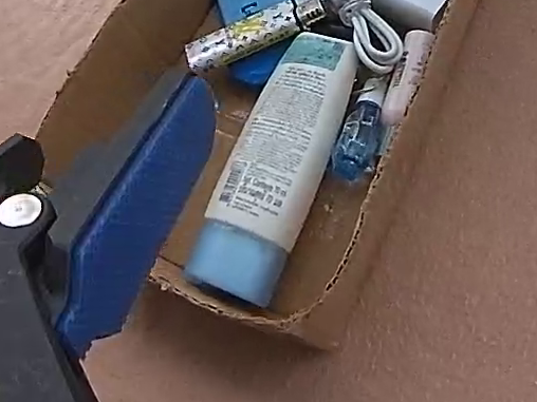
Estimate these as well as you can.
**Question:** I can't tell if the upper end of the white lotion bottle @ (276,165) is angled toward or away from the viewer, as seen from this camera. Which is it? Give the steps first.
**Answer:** Ends: upper (332,34); lower (222,296)
Axis, lower to upper (right, down, forward): (0.38, -0.90, 0.21)
Result: Away

